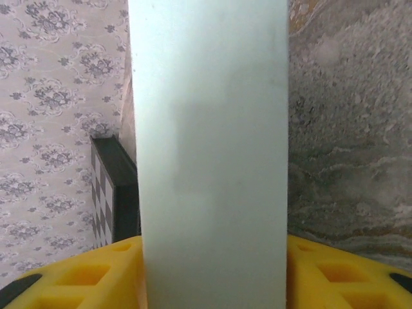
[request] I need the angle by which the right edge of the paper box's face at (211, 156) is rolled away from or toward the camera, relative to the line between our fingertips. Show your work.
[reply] Normal (right, down, forward): x=-0.05, y=0.12, z=-0.99
Line between the fingertips: x=1.00, y=0.00, z=-0.03
Result: 1 degree toward the camera.
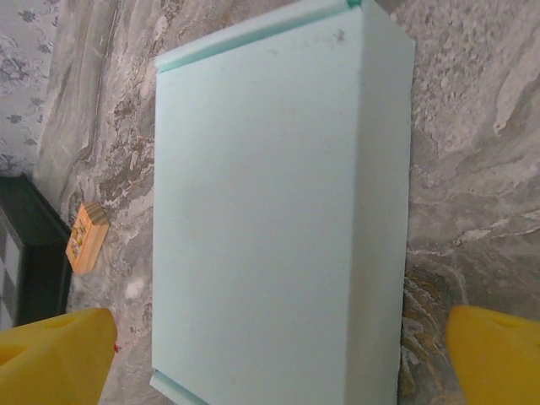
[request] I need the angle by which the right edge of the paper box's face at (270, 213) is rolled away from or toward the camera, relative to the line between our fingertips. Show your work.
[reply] Normal (right, down, forward): x=-0.63, y=0.02, z=-0.78
Line between the fingertips: x=1.00, y=0.00, z=-0.03
Result: 37 degrees toward the camera.
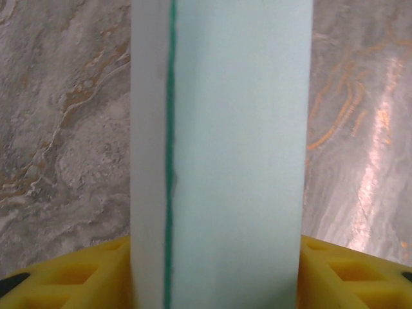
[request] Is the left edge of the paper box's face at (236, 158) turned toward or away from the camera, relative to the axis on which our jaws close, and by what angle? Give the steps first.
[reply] Normal (right, down, forward): x=0.17, y=0.04, z=-0.98
Line between the fingertips: x=1.00, y=0.00, z=-0.03
Result: 11 degrees toward the camera.
